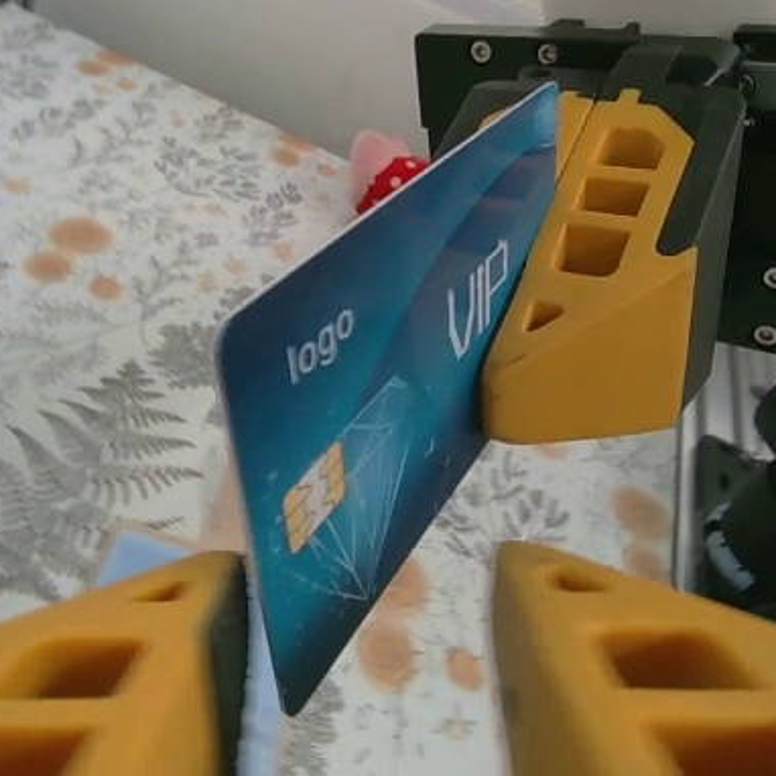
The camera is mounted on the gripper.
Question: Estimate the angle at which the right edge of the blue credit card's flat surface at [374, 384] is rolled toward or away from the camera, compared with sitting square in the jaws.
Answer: 57° away

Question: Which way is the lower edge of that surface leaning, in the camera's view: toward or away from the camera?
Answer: Away

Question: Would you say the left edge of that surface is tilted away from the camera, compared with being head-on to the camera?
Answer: No

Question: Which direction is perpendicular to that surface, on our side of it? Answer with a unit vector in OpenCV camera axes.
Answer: x=0.85, y=0.26, z=-0.45

